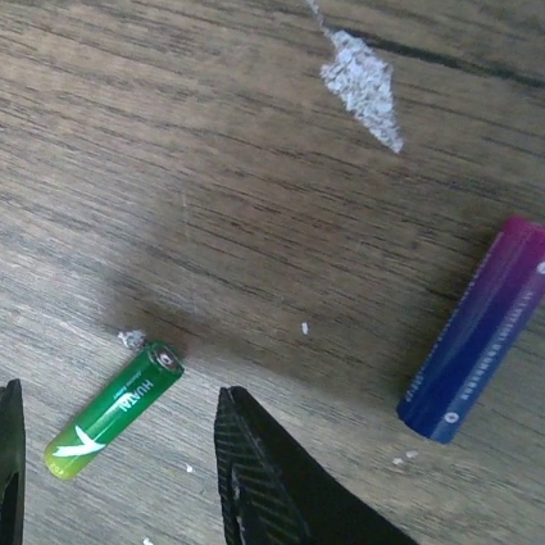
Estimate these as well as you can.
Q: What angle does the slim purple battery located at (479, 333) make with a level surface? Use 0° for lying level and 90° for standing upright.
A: 4 degrees.
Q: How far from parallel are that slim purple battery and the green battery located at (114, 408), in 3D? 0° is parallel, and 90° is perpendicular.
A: 20 degrees.
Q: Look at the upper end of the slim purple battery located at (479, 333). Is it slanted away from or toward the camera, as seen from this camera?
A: Toward the camera.
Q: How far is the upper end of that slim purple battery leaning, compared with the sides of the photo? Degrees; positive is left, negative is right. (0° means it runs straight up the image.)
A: -31
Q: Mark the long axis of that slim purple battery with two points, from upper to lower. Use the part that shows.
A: (543, 226) and (419, 433)
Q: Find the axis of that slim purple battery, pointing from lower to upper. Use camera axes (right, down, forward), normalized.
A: (0.40, -0.89, -0.21)
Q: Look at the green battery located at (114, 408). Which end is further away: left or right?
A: The left end.
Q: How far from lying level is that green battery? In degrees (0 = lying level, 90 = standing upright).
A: 5 degrees.
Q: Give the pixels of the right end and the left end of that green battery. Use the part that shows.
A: (171, 351) and (51, 470)
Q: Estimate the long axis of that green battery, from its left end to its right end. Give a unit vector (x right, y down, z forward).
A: (0.69, -0.70, -0.16)
